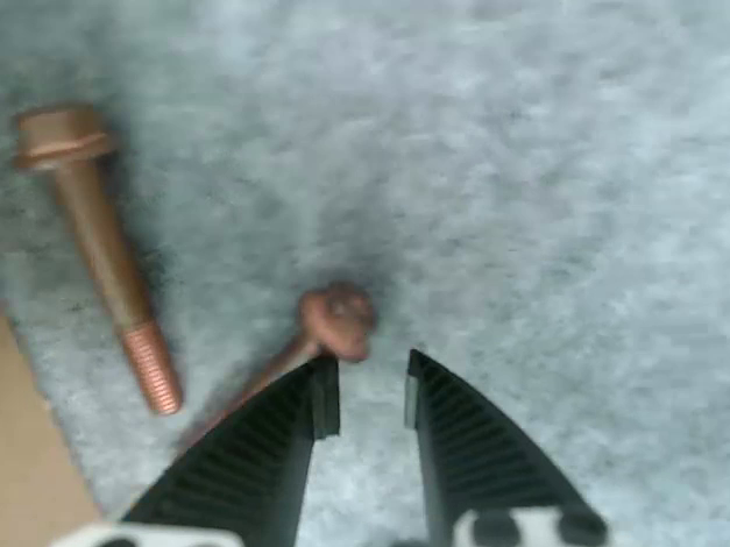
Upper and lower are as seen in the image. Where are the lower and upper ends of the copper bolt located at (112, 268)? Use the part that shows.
(170, 413) and (48, 108)
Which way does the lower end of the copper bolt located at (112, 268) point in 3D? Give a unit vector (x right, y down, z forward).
[0.11, 0.87, 0.49]
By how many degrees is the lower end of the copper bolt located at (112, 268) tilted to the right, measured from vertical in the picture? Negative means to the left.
22
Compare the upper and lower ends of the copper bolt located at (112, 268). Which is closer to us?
Upper.
